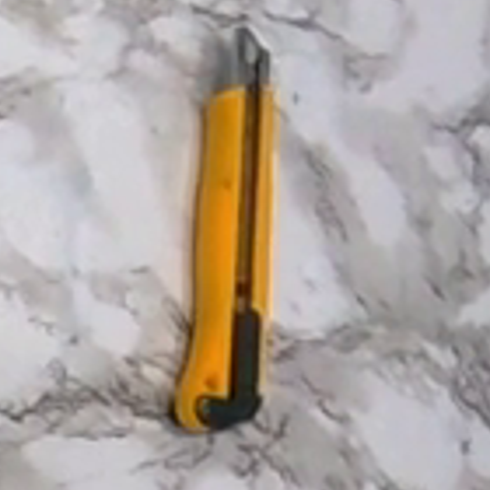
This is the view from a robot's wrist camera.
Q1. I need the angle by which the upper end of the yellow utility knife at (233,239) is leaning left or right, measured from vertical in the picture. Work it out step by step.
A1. Ends: upper (246,29); lower (220,432)
Result: 4° right

